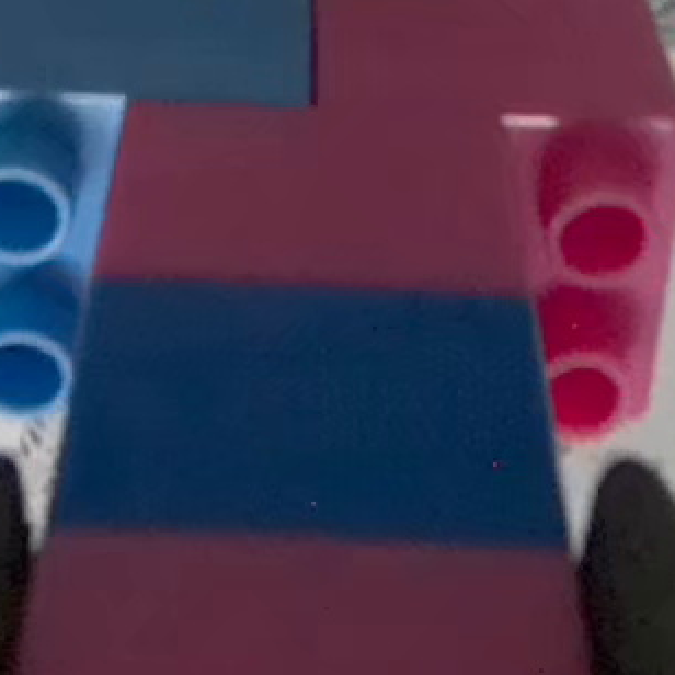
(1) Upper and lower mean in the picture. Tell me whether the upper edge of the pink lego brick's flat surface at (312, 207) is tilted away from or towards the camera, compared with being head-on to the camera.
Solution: away from the camera
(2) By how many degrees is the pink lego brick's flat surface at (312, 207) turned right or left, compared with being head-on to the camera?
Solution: 3 degrees right
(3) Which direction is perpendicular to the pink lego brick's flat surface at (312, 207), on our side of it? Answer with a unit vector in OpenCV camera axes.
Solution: x=0.03, y=-0.75, z=-0.66
